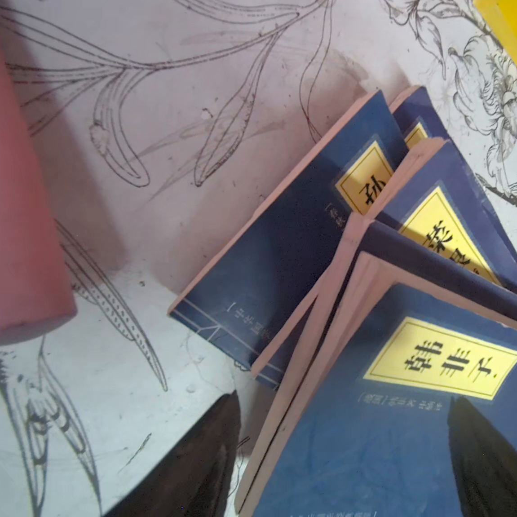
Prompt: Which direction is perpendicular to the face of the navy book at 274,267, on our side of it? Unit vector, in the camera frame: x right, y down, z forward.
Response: x=0.29, y=0.16, z=-0.94

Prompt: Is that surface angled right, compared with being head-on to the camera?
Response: Yes.

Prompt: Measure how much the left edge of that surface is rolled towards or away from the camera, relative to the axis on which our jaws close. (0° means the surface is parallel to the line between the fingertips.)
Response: 31 deg towards.

